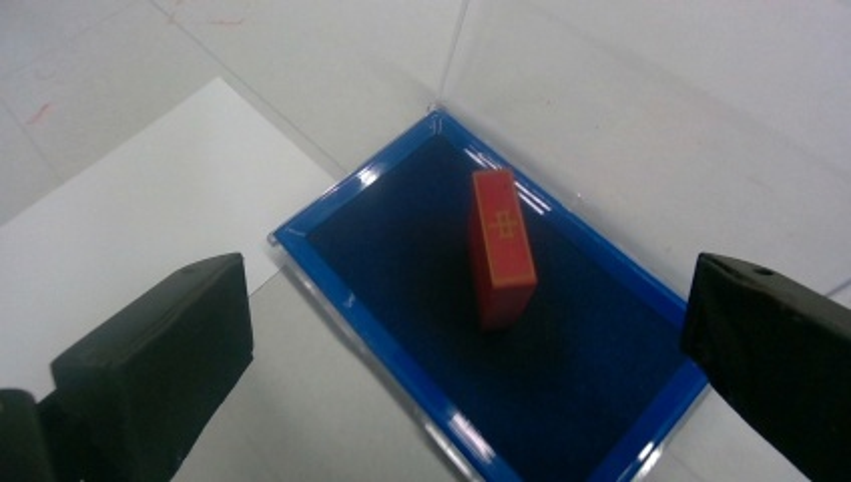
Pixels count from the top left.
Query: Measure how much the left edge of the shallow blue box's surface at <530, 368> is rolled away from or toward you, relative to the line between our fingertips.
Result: 4° away
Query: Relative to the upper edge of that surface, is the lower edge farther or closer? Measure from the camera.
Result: closer
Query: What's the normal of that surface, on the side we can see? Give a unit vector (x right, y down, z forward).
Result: [-0.05, -0.43, -0.90]
